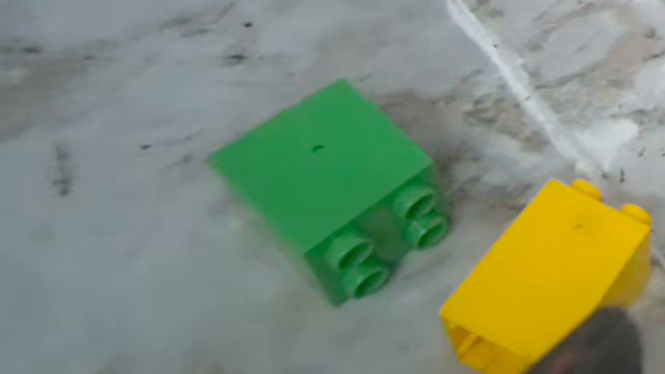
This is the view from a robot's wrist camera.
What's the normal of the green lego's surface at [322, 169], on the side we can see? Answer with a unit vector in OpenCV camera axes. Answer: (-0.24, -0.51, -0.83)
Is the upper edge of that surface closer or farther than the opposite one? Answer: farther
